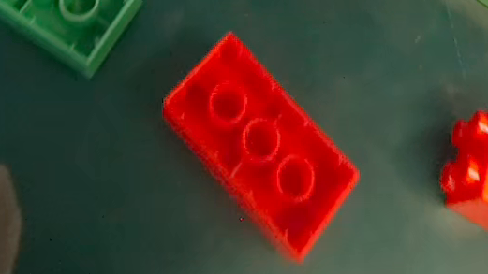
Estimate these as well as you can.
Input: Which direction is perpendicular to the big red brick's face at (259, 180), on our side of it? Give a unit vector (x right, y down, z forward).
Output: (0.08, -0.11, -0.99)
